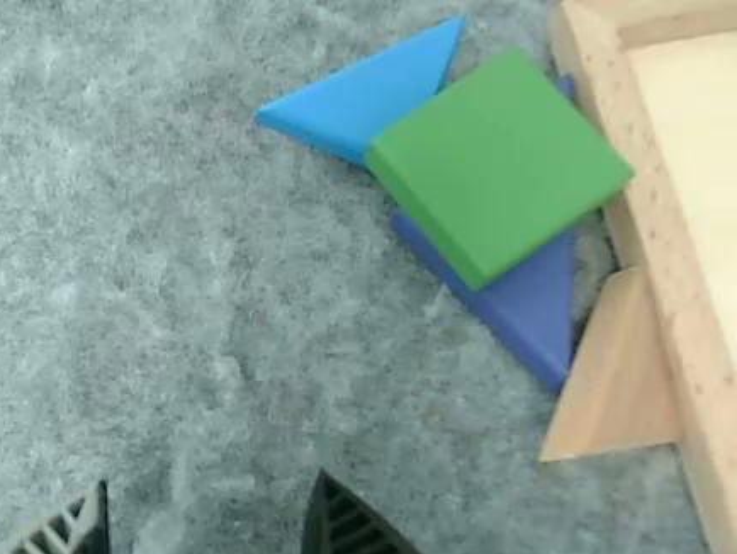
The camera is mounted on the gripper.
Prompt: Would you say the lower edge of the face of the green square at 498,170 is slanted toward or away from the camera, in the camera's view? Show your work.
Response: Normal (right, down, forward): [0.15, -0.37, -0.92]
Result: Toward

